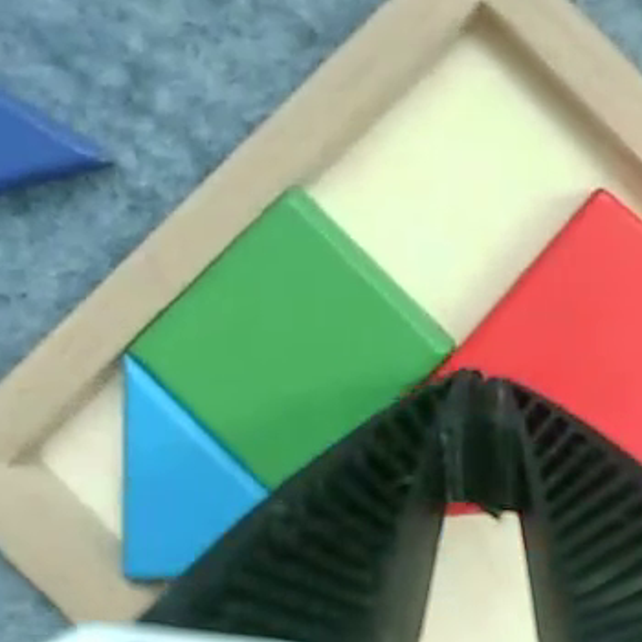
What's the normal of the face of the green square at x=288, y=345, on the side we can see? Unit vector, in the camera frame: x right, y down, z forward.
[-0.27, 0.11, -0.96]
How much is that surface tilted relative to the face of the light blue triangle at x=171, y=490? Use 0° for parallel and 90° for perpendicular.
2 degrees
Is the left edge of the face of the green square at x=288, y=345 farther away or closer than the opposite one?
farther away
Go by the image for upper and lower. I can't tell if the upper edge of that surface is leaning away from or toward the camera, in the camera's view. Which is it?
toward
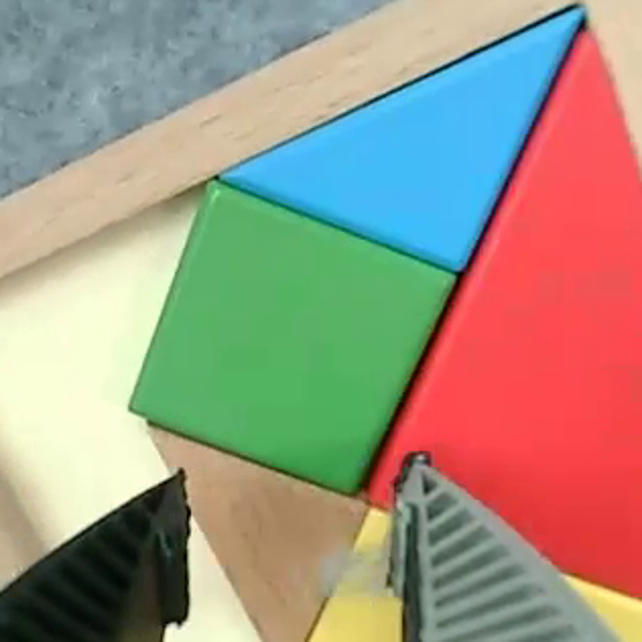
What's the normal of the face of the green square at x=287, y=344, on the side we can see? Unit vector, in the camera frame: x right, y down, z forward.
[-0.02, 0.25, -0.97]
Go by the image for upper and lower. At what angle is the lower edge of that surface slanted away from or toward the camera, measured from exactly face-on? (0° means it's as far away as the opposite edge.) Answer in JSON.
{"direction": "away", "degrees": 16}
